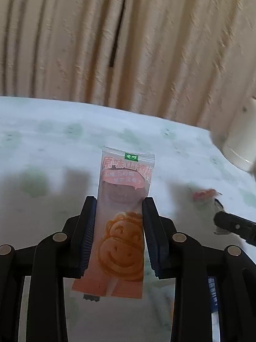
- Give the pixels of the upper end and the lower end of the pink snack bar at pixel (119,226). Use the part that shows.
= (124,148) and (114,302)
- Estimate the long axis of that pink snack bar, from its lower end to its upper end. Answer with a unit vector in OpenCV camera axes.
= x=0.04, y=-0.84, z=0.55
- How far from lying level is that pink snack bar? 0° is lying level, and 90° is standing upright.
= 17°
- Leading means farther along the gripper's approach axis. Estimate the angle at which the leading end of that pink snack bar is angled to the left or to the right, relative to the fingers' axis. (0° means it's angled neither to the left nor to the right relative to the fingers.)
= to the right by 5°
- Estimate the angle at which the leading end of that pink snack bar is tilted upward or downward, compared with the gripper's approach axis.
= upward by 36°
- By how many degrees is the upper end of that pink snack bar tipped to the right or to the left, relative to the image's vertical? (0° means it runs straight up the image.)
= to the right by 4°
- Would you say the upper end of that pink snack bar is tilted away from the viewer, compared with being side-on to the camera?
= yep
